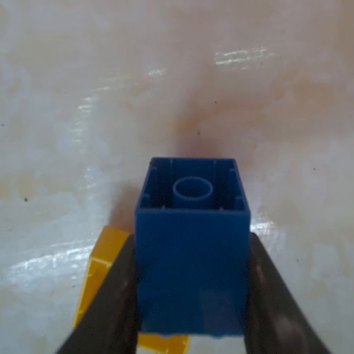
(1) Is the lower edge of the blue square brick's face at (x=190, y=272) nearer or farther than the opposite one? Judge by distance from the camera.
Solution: Farther.
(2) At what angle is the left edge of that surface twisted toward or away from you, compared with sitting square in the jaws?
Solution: 0°.
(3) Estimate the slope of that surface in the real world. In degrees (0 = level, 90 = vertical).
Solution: 3°.
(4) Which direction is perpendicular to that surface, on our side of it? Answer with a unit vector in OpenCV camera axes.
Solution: (-0.03, 0.38, -0.93)
